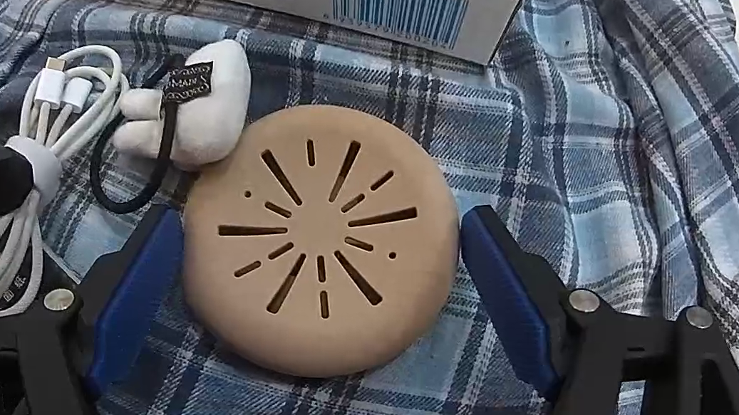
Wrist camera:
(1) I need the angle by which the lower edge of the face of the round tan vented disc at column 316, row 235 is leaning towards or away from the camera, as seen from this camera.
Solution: 16 degrees towards
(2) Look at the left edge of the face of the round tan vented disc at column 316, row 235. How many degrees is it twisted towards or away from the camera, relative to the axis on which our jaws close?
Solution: 2 degrees away
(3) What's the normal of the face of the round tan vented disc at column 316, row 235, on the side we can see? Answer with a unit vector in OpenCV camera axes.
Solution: x=0.06, y=-0.34, z=-0.94
